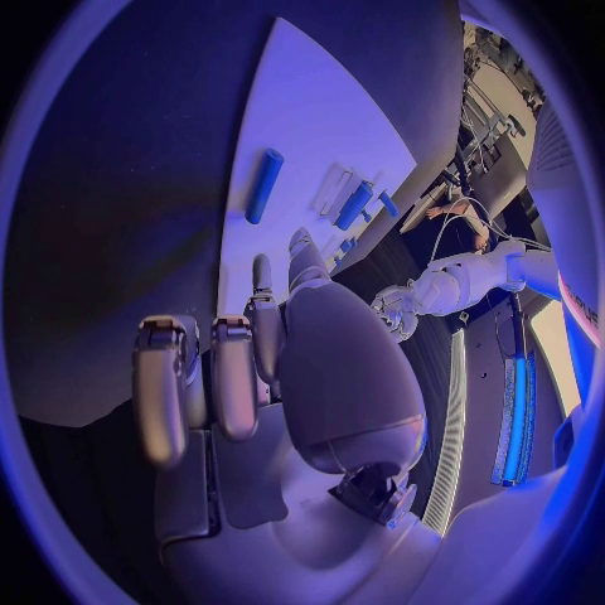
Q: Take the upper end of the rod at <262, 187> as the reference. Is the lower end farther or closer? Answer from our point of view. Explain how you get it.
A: Ends: lower <250, 223>; upper <276, 151>
Axis, upper to lower (right, down, forward): (-0.50, 0.51, 0.70)
Result: Farther.
